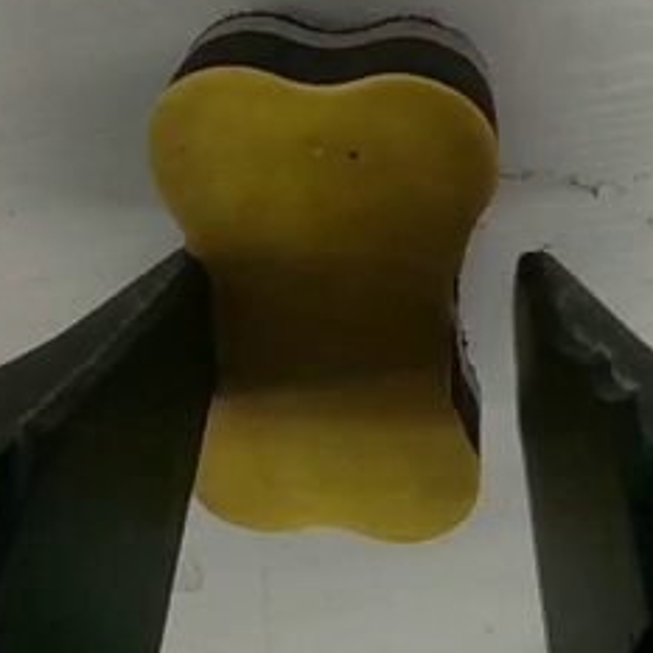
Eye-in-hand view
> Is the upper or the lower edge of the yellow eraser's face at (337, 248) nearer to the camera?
upper
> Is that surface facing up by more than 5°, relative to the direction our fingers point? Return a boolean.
true
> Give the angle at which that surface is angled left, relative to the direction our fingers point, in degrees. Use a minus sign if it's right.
2
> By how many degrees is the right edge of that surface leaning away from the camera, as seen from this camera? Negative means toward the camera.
-7
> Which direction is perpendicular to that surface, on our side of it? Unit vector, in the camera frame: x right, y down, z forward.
x=-0.10, y=0.63, z=-0.77
